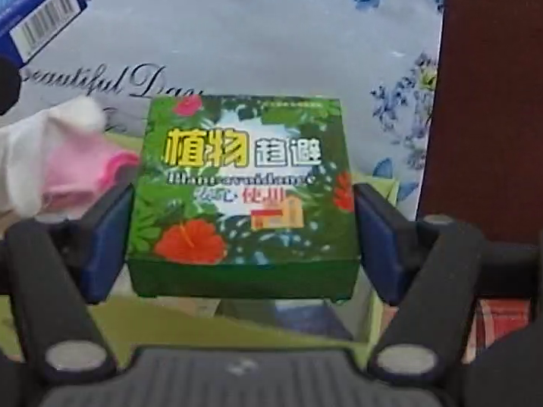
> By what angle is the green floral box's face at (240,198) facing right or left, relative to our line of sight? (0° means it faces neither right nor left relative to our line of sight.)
0°
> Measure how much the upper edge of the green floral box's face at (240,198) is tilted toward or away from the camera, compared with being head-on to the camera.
37° away
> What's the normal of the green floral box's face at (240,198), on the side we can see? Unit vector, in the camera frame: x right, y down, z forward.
[0.03, -0.59, -0.80]
